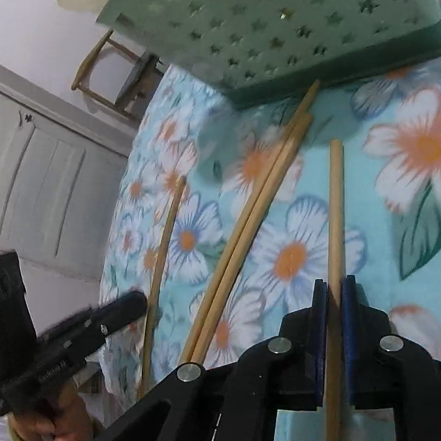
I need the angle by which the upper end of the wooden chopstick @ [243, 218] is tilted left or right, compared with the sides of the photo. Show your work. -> Ends: upper [317, 79]; lower [183, 363]
Result: 25 degrees right
